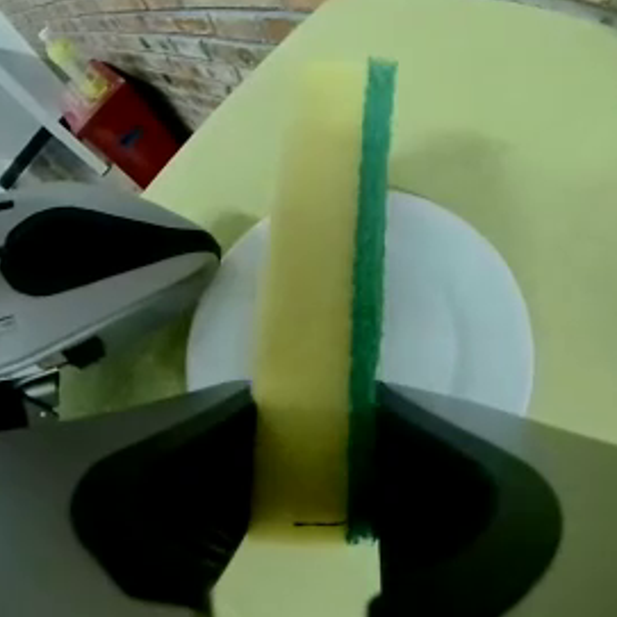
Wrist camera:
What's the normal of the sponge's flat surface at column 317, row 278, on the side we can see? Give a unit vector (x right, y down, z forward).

x=-0.05, y=-0.18, z=-0.98

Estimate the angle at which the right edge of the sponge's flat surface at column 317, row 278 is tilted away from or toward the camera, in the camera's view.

Toward by 1 degree

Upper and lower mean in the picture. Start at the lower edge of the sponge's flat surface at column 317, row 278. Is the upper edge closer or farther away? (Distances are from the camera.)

Farther away

